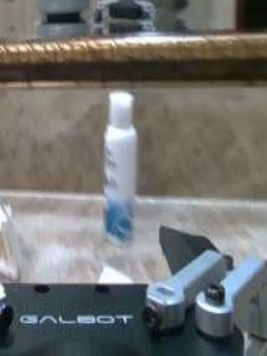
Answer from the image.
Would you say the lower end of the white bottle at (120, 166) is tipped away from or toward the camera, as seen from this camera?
away
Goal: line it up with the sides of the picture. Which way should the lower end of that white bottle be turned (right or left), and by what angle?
0°
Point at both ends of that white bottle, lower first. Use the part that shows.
(120, 241) and (121, 92)
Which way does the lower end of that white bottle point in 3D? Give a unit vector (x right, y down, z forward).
x=-0.03, y=0.95, z=0.31
